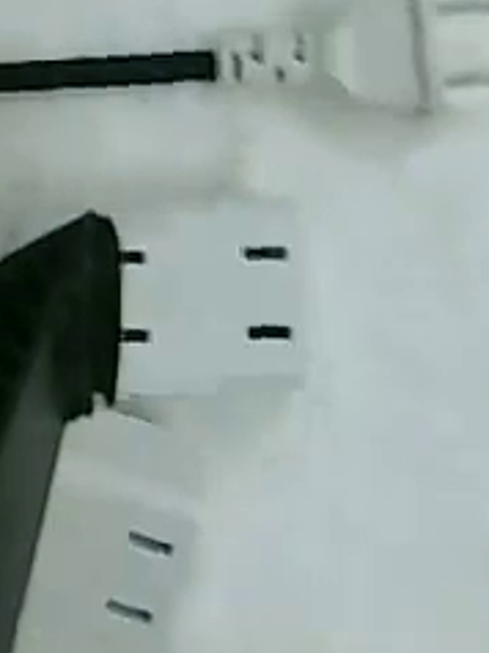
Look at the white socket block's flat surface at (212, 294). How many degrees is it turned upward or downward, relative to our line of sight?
3° up

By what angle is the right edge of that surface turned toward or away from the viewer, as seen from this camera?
0°

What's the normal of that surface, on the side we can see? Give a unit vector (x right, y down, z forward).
[0.03, -0.03, -1.00]

